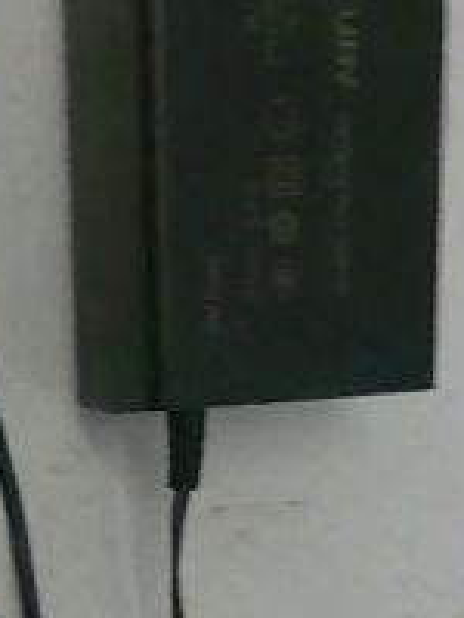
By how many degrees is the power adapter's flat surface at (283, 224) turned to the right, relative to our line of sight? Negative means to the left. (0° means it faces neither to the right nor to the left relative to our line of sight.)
30
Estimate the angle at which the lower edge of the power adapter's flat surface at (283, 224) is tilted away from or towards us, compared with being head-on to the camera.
towards by 6°
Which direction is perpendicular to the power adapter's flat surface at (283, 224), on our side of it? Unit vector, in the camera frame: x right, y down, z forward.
x=0.47, y=-0.04, z=-0.88
